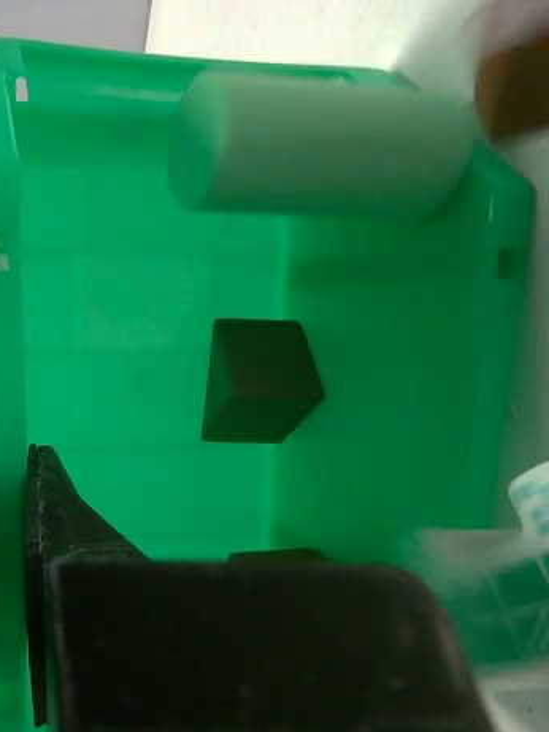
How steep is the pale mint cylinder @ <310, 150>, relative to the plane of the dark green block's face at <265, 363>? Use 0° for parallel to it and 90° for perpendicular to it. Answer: 3 degrees
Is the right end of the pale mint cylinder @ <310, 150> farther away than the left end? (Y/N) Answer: Y
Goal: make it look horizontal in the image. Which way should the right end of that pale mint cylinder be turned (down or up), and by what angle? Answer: turn it 1 degree up
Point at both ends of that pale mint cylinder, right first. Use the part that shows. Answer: <472, 152> and <172, 147>
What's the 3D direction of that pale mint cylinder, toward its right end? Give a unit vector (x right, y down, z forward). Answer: [0.92, 0.01, 0.39]
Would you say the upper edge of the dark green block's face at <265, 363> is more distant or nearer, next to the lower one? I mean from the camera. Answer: more distant
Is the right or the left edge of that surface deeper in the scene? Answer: right
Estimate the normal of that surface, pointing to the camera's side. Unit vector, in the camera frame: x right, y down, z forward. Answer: [0.29, -0.54, -0.79]
